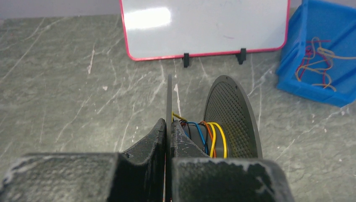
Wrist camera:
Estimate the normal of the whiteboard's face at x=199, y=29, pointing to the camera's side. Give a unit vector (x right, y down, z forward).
(0.04, 0.28, -0.96)

